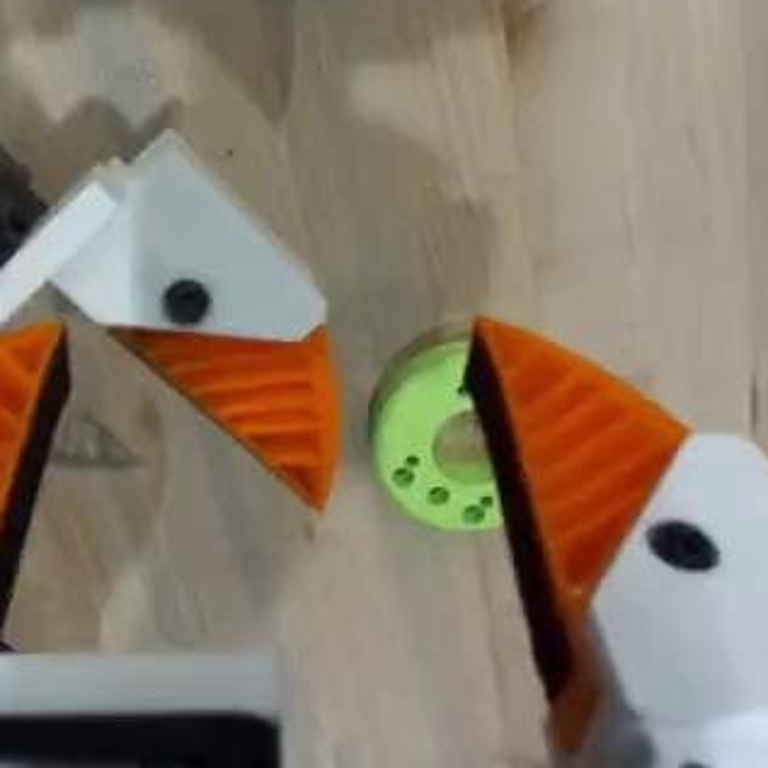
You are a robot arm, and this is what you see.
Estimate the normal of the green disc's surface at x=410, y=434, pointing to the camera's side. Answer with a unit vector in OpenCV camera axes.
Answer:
(0.13, 0.41, -0.90)
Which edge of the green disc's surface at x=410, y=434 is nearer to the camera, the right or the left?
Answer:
left
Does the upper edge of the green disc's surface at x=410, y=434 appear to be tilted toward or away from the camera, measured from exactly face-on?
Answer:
toward
